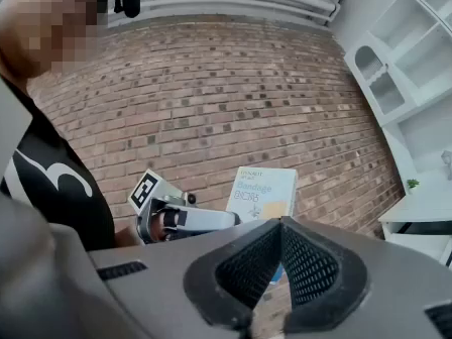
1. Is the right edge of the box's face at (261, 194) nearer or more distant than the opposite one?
Nearer
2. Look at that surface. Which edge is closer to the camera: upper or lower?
Lower
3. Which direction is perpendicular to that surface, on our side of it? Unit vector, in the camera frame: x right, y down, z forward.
(-0.58, -0.42, -0.70)
